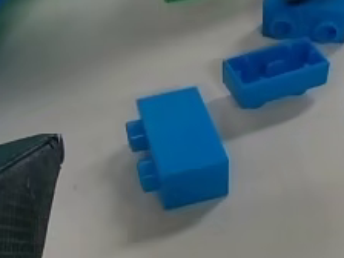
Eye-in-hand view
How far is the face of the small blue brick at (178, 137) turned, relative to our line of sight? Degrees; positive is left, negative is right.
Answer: 6
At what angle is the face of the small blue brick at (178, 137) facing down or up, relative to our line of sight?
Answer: 44 degrees up
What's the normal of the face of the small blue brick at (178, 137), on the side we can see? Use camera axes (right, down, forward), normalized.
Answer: [-0.08, -0.70, -0.71]
